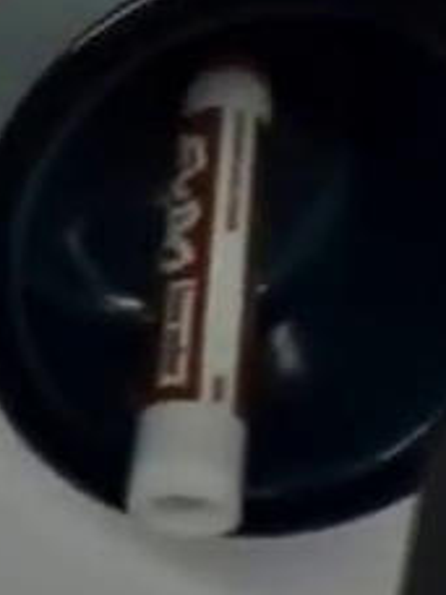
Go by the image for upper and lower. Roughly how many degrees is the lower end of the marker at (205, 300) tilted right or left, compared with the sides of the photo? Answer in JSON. {"direction": "left", "degrees": 5}
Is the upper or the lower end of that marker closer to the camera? The lower end.
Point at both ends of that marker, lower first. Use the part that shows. (186, 537) and (224, 63)
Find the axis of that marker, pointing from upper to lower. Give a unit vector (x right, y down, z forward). x=-0.06, y=0.85, z=-0.52
